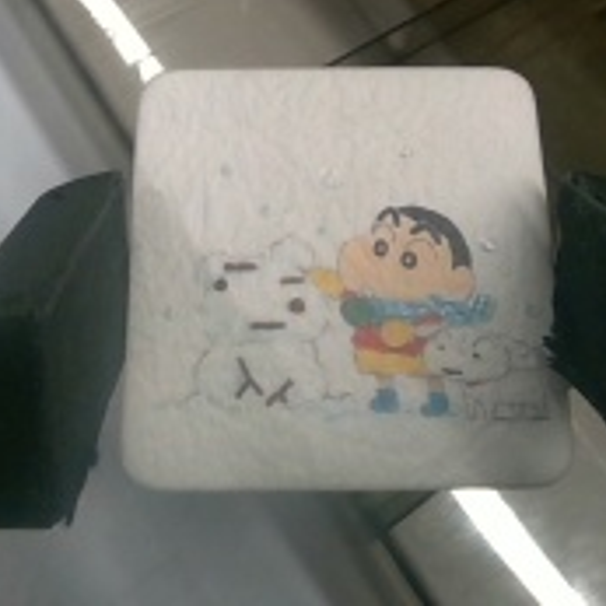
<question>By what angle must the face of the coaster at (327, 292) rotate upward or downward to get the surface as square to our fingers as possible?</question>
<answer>Turn it downward by 38 degrees</answer>
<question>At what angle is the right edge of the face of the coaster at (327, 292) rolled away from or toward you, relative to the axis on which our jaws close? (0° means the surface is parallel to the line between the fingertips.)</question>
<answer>Toward me by 1 degree</answer>
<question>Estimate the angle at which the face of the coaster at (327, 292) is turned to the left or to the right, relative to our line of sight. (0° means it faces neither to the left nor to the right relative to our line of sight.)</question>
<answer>To the right by 3 degrees</answer>
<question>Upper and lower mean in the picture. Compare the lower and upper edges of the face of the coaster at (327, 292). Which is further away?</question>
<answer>The upper edge</answer>
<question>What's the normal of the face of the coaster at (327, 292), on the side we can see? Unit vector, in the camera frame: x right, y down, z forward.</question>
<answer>x=0.02, y=-0.19, z=-0.98</answer>
